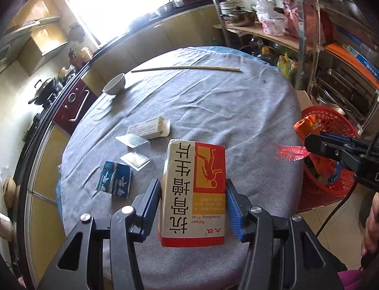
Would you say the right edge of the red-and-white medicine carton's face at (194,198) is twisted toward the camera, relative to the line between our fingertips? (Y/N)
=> N
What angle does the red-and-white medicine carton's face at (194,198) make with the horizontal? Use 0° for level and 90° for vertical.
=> 35°
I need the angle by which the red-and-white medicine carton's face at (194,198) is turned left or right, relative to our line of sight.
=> right by 16°
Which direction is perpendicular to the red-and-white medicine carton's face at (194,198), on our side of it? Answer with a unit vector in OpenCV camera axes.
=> (0.24, -0.37, -0.90)
